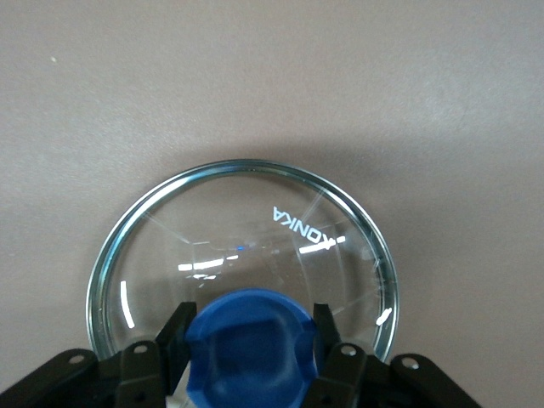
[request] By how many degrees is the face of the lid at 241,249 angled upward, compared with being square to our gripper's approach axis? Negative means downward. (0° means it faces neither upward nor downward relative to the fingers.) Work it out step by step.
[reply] Normal (right, down, forward): (0.08, 0.09, -0.99)
Fingers: (0.01, -0.08, 1.00)
Result: -1
